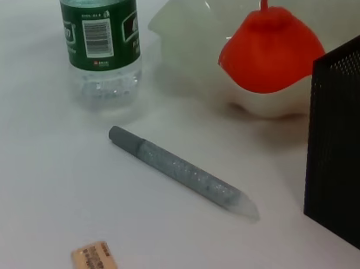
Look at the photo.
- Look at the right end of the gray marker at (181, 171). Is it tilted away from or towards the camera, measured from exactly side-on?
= Towards the camera.
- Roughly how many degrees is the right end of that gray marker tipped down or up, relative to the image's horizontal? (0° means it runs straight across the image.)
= 29 degrees down.
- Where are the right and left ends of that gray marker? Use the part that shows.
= (260, 214) and (109, 131)
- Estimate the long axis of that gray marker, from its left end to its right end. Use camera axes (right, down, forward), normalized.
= [0.76, 0.37, -0.53]
